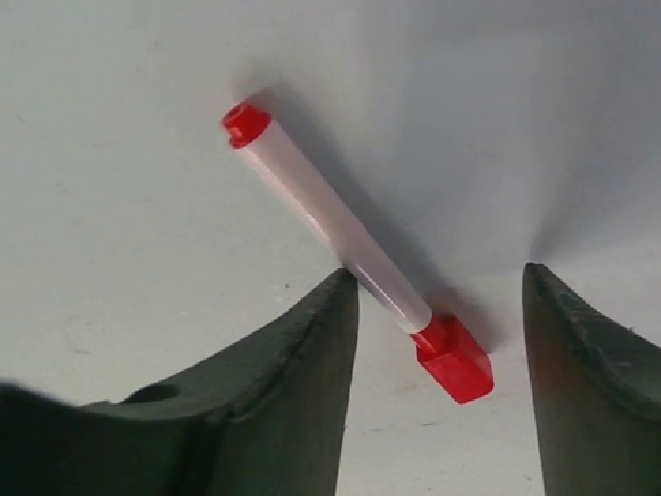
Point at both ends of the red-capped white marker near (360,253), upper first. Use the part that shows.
(232,109) and (486,394)
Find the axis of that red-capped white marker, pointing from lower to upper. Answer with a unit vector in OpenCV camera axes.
[-0.60, -0.66, -0.44]
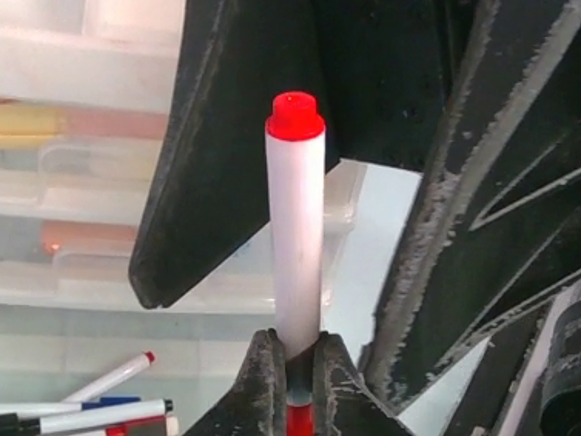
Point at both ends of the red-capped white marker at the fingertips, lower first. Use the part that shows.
(300,372) and (292,93)
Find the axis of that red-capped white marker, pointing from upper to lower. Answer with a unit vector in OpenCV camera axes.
[0.03, 0.84, 0.54]
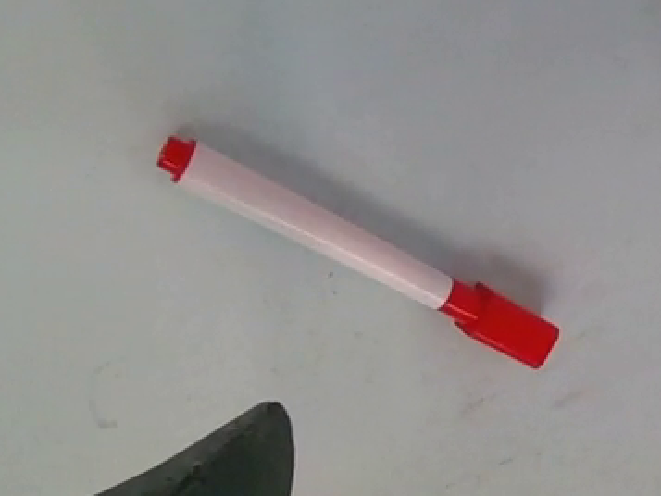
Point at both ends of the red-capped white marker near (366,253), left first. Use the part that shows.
(162,148) and (552,349)
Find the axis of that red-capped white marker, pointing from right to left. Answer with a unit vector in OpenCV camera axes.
[-0.86, -0.43, -0.27]
